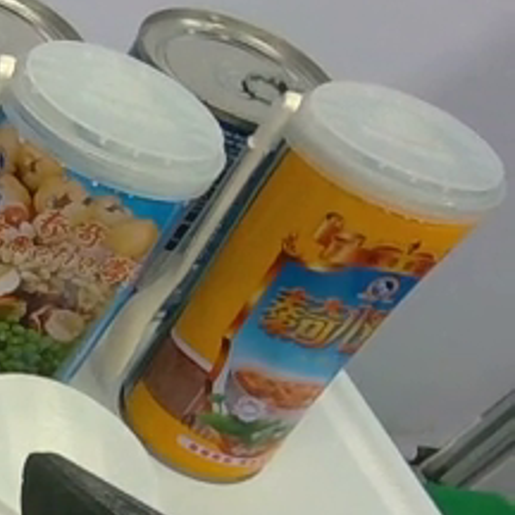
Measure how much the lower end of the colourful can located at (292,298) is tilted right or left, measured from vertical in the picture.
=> 37 degrees left
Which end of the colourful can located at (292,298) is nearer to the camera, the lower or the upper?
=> Upper
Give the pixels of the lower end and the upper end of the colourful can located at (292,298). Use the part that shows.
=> (167,462) and (437,109)
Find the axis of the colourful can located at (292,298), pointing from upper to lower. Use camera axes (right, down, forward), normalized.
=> x=-0.47, y=0.75, z=0.46
